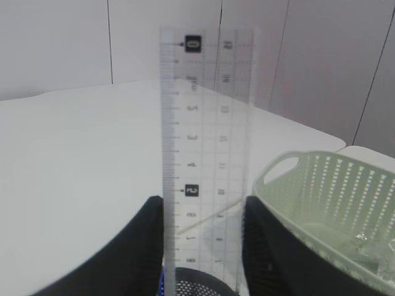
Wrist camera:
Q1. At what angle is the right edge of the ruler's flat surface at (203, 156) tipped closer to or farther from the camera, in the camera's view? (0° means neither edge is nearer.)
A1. 5° farther.

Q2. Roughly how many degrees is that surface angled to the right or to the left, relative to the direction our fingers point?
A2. 4° right.

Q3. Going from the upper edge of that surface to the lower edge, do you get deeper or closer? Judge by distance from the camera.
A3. Deeper.

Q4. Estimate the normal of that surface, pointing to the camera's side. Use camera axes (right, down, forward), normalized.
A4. (0.07, 0.28, -0.96)

